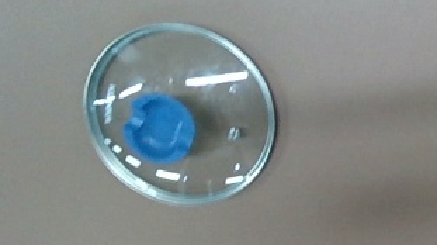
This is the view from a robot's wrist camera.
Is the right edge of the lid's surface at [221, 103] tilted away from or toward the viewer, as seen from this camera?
toward the viewer
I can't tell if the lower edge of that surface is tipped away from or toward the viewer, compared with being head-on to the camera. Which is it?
away from the viewer
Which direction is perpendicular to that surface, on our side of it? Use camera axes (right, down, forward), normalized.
(-0.34, 0.23, -0.91)
